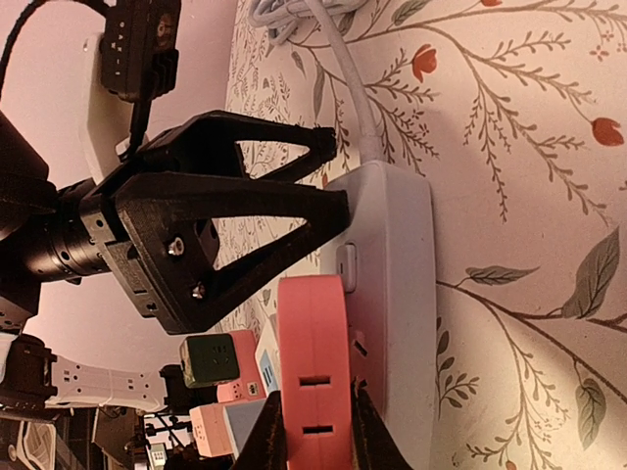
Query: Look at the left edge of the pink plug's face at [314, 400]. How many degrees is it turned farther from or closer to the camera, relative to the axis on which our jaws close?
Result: 0 degrees
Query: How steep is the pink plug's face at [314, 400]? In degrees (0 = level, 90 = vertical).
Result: 65 degrees
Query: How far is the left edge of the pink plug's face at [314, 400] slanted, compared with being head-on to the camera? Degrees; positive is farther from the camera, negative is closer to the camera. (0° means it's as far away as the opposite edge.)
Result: 0
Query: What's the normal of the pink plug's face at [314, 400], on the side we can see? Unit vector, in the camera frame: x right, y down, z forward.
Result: (-0.01, -0.15, -0.99)
